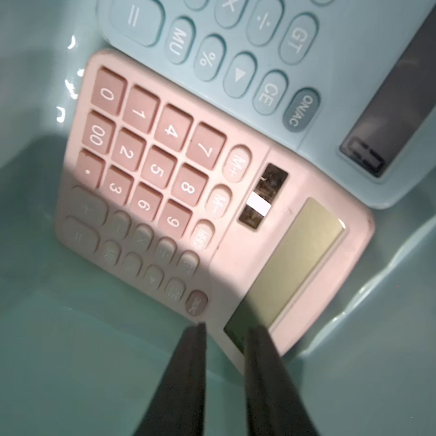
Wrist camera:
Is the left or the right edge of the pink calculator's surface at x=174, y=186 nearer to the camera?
right
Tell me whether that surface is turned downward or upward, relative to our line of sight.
down
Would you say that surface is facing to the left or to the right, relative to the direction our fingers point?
left
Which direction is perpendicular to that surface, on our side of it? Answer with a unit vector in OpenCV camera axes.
(-0.26, 0.55, -0.79)
